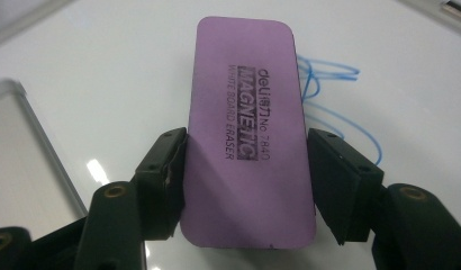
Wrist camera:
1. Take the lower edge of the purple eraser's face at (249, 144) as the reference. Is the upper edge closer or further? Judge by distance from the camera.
Further
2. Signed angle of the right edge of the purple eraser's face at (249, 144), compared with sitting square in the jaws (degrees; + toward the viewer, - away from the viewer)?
-1
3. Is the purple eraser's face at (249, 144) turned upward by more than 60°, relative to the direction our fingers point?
No
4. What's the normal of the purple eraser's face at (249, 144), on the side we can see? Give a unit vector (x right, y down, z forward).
x=0.05, y=-0.33, z=-0.94
